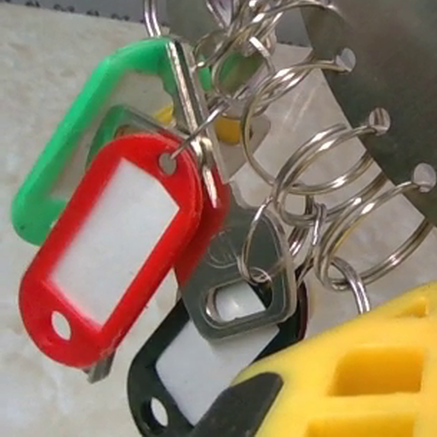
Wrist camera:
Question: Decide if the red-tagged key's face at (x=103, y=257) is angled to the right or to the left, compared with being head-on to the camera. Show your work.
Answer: Normal (right, down, forward): x=-0.54, y=0.19, z=-0.82
Result: Left.

